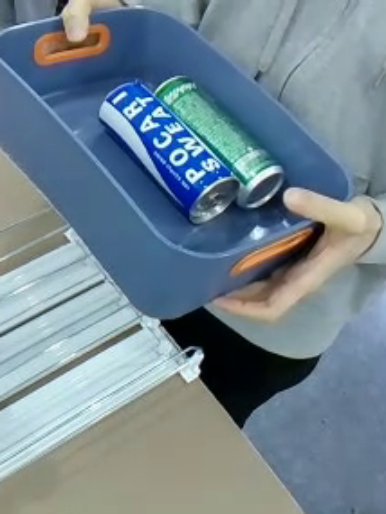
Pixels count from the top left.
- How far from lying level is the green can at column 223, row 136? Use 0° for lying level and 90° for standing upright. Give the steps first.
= Ends: upper column 166, row 81; lower column 278, row 193
Axis, lower to upper (right, down, forward): x=-0.61, y=-0.73, z=0.30
Up: x=0.27, y=-0.60, z=-0.76
Result: 3 degrees
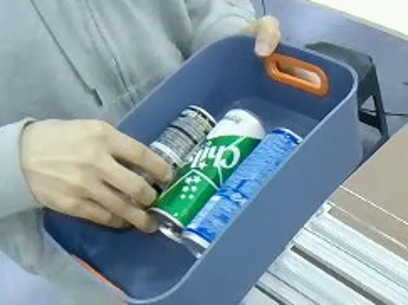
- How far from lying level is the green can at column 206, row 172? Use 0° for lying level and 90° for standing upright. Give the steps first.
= Ends: upper column 253, row 115; lower column 160, row 231
Axis, lower to upper (right, down, forward): x=0.57, y=-0.69, z=0.45
Up: x=-0.25, y=-0.69, z=-0.68
Result: 2 degrees
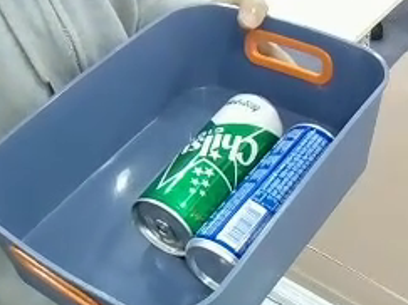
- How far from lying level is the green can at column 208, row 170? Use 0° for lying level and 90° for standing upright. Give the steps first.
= Ends: lower column 146, row 237; upper column 271, row 104
Axis, upper to lower (right, down, forward): x=-0.58, y=0.61, z=-0.55
Up: x=-0.10, y=-0.72, z=-0.69
Result: 0 degrees
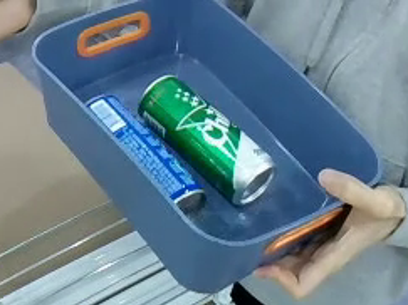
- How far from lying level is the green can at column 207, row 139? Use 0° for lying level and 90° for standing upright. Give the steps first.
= Ends: right column 265, row 190; left column 147, row 90
Axis, left to right (right, down, forward): x=0.71, y=0.63, z=-0.32
Up: x=0.18, y=-0.71, z=-0.68
Result: 5 degrees
